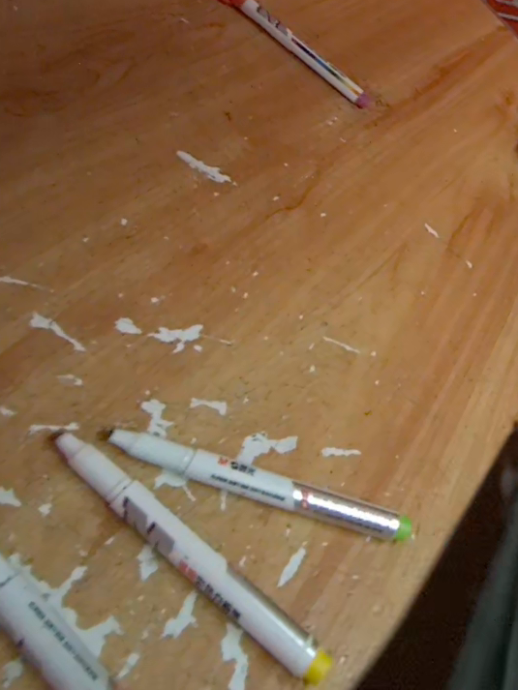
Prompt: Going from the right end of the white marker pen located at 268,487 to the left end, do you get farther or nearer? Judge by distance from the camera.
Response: Nearer

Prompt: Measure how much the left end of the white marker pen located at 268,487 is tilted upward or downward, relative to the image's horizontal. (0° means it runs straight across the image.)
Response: 18° up

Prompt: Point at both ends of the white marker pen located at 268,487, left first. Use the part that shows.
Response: 108,436 and 412,533

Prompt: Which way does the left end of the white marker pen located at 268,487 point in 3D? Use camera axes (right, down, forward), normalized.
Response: [-0.87, -0.44, -0.22]

